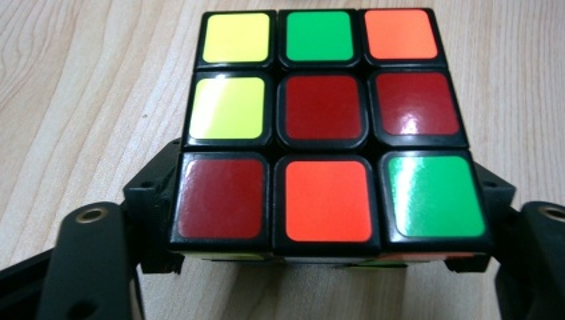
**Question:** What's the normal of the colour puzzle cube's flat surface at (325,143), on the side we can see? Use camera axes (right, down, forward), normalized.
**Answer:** (-0.04, -0.38, -0.92)

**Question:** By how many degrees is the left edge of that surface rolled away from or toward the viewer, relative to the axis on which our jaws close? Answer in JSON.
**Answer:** {"direction": "away", "degrees": 2}

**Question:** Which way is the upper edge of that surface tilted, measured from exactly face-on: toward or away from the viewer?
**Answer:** Away

